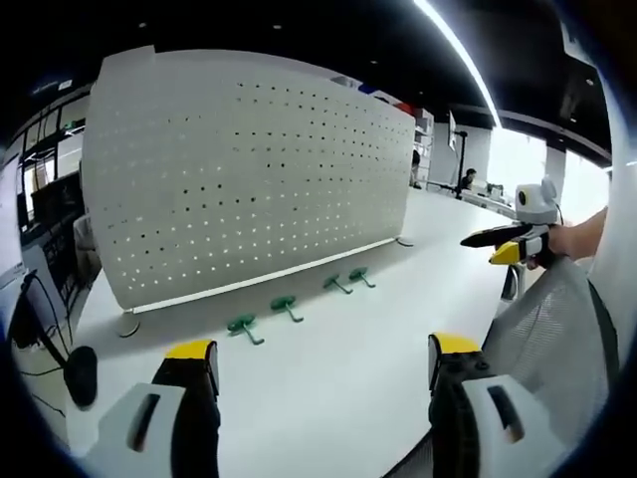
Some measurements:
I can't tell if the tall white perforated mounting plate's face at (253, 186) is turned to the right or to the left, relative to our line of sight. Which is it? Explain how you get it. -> Normal (right, down, forward): [0.58, 0.35, -0.74]
Result: to the right
